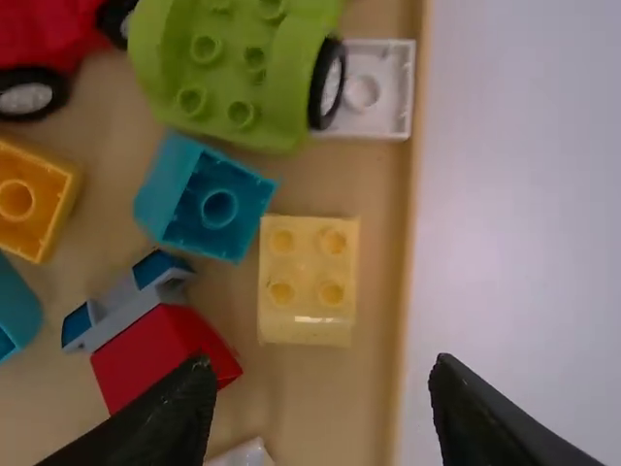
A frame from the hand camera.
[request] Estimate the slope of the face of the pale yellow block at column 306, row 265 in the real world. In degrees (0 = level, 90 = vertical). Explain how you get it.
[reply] Normal (right, down, forward): x=-0.07, y=0.04, z=-1.00
Up: x=-0.04, y=0.06, z=-1.00
Result: 3 degrees
